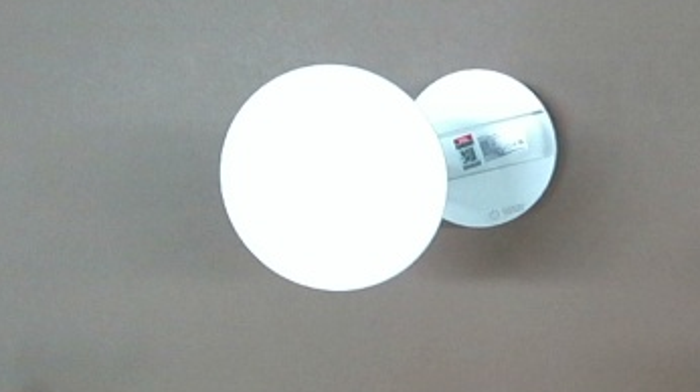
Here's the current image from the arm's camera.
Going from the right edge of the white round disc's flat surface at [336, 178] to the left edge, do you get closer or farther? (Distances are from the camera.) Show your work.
Normal (right, down, forward): x=-0.16, y=0.06, z=-0.98
Result: Farther
